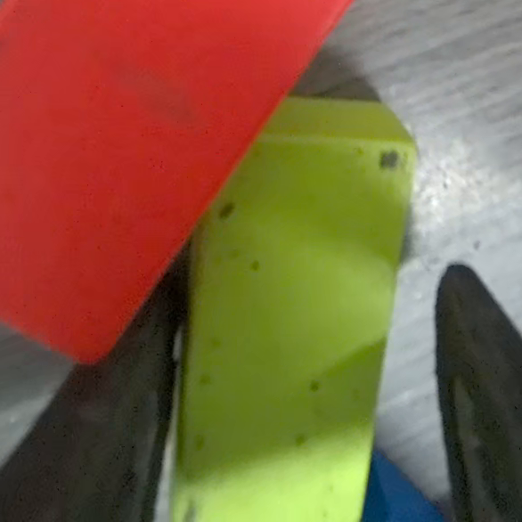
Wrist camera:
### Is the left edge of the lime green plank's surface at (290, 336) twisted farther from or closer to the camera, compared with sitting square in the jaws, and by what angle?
closer by 6 degrees

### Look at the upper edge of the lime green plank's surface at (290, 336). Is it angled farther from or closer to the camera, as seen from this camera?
closer

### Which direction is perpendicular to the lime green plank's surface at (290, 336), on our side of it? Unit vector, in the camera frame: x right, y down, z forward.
(0.06, 0.53, -0.85)

